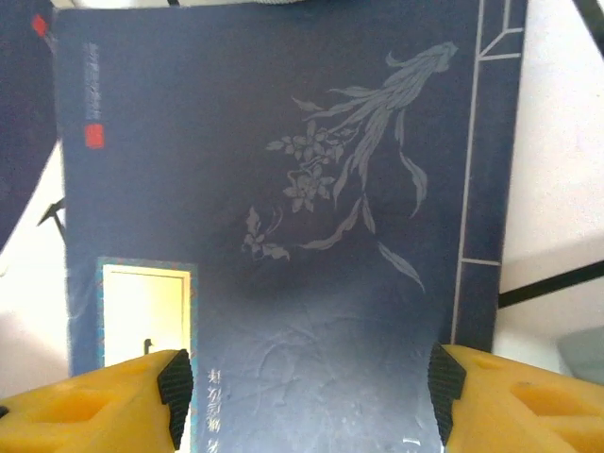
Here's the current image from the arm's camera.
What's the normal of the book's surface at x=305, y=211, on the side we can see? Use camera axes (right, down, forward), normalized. [-0.22, 0.10, -0.97]
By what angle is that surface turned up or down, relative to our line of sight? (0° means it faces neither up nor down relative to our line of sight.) 3° down
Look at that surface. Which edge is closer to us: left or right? right
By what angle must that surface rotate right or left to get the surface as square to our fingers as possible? turn it 13° right
